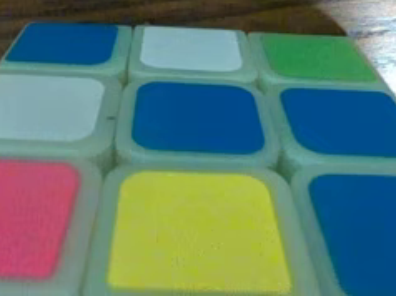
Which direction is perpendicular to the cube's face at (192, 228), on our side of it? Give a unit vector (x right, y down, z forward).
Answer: [0.06, -0.76, -0.64]
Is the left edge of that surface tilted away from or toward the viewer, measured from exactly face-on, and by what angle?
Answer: toward by 5°
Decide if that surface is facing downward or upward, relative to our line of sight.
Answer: up
